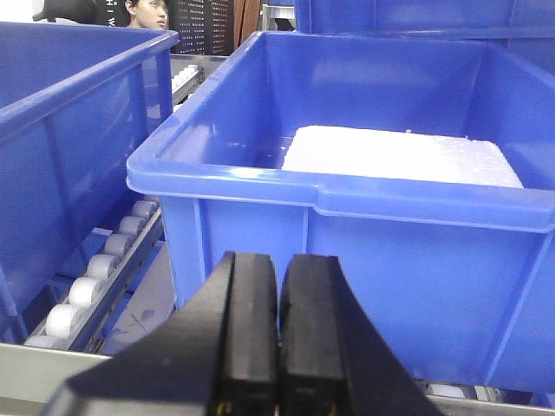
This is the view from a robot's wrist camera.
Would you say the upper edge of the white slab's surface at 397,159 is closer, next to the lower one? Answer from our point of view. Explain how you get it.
Normal (right, down, forward): (0.00, -0.85, -0.53)
Result: No
